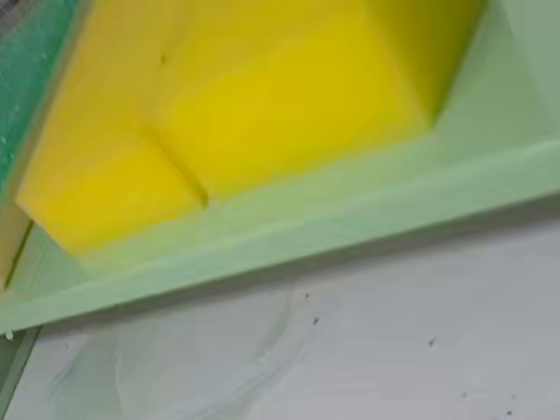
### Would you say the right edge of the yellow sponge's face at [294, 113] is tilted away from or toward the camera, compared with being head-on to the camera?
toward

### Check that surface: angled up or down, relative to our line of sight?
down

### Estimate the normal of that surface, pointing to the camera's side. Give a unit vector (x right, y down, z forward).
(-0.37, 0.76, -0.54)

